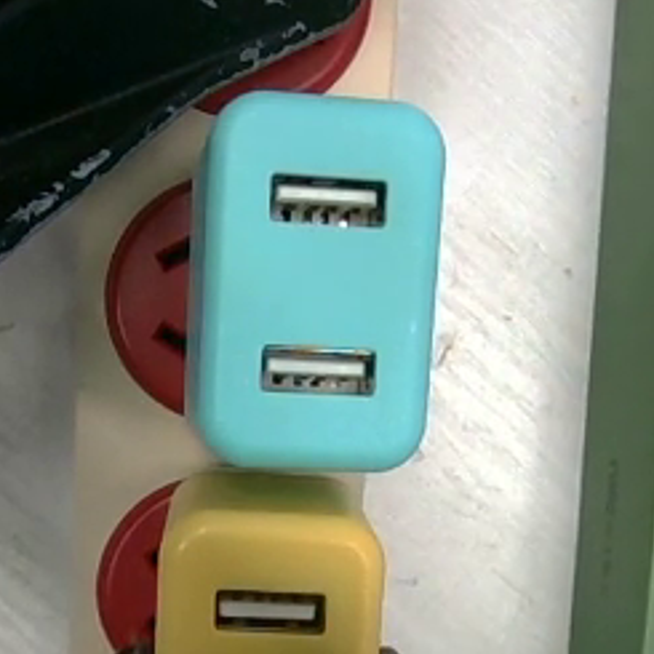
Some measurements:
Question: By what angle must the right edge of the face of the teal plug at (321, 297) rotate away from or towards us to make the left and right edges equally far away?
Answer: turn it towards us by 6°

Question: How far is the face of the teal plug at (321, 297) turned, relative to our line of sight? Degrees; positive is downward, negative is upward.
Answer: 1

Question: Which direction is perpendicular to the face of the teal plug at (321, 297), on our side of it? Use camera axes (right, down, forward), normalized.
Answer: [0.11, 0.04, -0.99]

